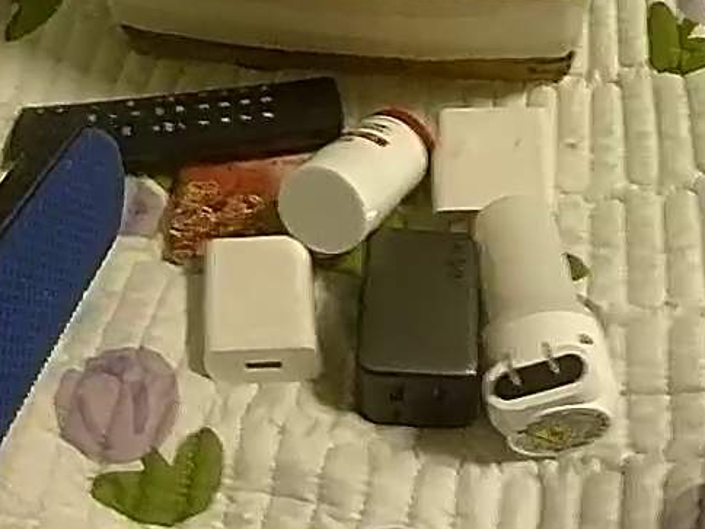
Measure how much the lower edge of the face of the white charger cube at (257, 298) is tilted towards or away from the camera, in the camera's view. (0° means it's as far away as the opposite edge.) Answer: 33° towards
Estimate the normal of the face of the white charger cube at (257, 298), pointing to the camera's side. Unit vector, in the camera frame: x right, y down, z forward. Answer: [-0.04, -0.58, -0.81]
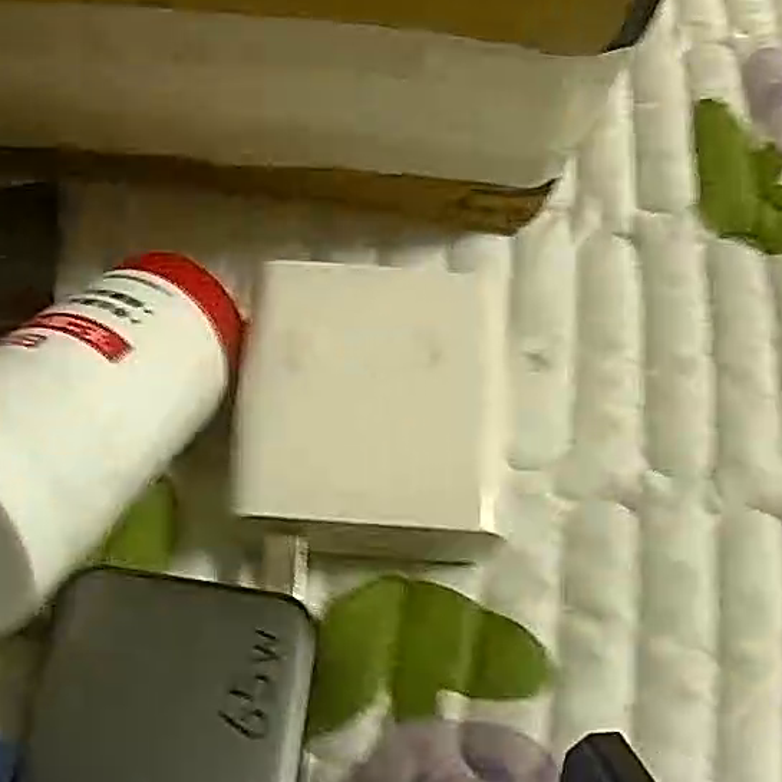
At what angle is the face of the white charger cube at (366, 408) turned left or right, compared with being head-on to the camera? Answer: 5° right
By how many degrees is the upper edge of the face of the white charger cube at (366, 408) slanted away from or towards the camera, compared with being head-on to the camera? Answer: 22° away
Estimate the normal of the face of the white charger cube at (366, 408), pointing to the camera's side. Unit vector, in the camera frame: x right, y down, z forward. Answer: [0.11, -0.39, -0.91]
